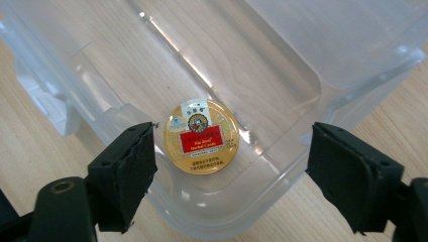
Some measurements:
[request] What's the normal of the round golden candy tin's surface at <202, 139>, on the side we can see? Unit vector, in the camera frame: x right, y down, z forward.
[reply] x=-0.01, y=-0.14, z=-0.99
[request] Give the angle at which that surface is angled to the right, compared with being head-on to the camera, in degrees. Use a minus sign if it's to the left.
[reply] -4
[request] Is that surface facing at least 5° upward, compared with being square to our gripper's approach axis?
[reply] yes
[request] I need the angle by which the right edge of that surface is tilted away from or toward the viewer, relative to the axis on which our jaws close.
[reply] 1° toward
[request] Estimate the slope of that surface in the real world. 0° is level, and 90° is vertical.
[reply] 2°
